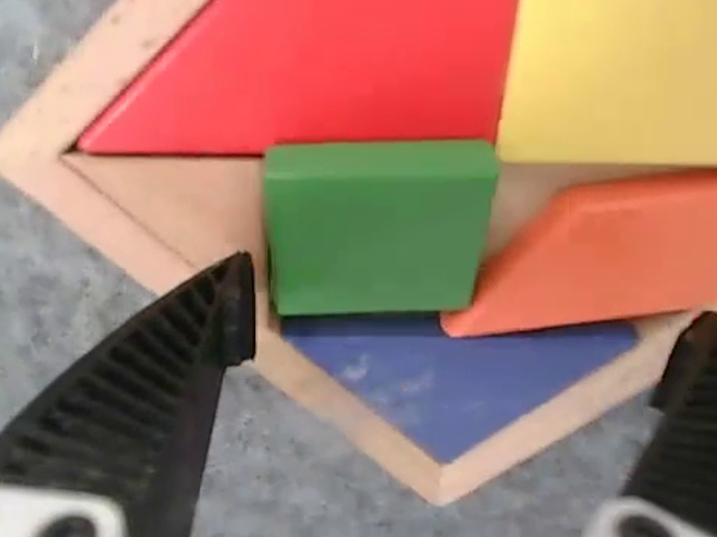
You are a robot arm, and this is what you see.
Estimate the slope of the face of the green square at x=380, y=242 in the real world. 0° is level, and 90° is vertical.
9 degrees
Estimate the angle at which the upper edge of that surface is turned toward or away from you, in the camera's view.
41 degrees toward
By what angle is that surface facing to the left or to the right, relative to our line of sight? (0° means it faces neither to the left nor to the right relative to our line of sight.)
5 degrees right
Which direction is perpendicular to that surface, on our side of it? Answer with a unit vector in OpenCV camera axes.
x=0.04, y=0.68, z=-0.74
